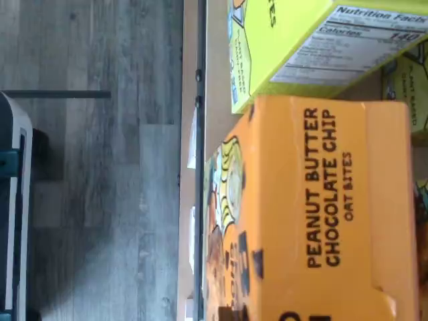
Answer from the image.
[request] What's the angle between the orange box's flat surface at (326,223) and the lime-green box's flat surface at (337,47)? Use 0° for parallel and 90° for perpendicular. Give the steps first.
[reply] Normal (right, down, forward): x=0.06, y=-0.12, z=-0.99
Other normal: x=-0.02, y=0.99, z=-0.14
Result: 89 degrees
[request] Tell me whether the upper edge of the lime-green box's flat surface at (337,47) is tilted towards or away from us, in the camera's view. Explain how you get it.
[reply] Normal (right, down, forward): x=-0.02, y=0.99, z=-0.14
Result: towards
